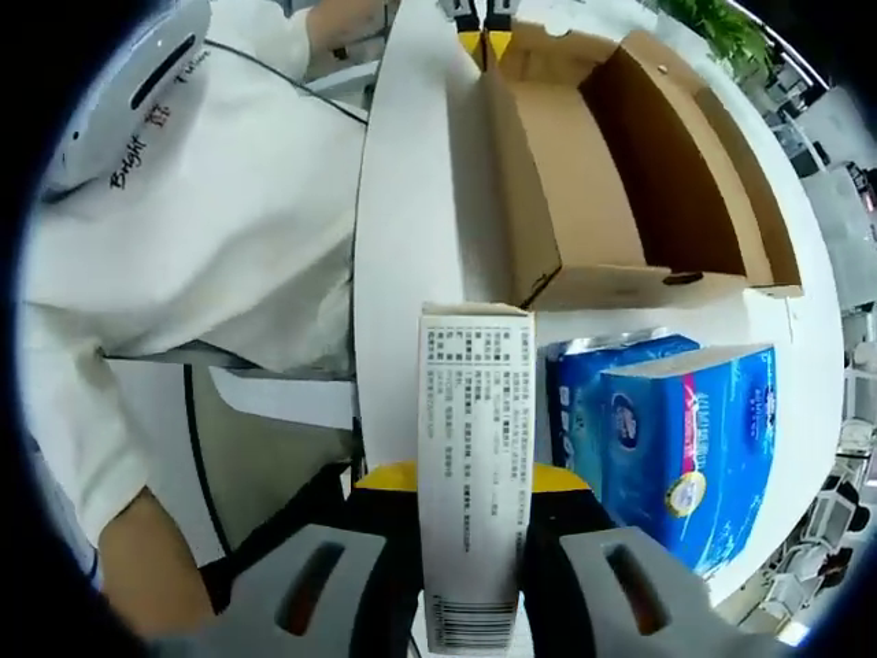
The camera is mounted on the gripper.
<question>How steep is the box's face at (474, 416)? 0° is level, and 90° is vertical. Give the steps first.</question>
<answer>Normal (right, down, forward): [-0.10, -0.18, -0.98]
Up: [-0.05, -0.14, -0.99]
Result: 3°</answer>
